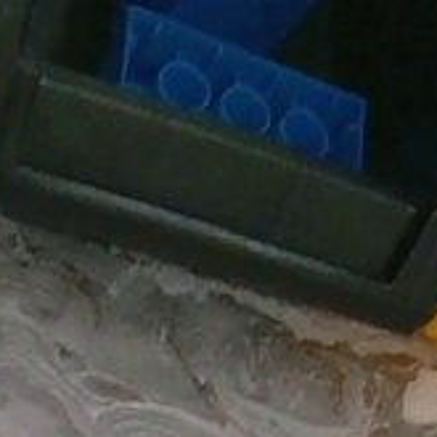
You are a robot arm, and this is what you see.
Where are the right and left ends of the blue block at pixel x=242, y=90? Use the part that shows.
x=374, y=138 and x=111, y=43
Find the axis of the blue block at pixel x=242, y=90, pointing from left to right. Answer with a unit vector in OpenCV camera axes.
x=0.90, y=0.31, z=0.31
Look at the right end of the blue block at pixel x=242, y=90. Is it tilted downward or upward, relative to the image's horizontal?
Downward
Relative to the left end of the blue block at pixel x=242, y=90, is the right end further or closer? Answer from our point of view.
Further
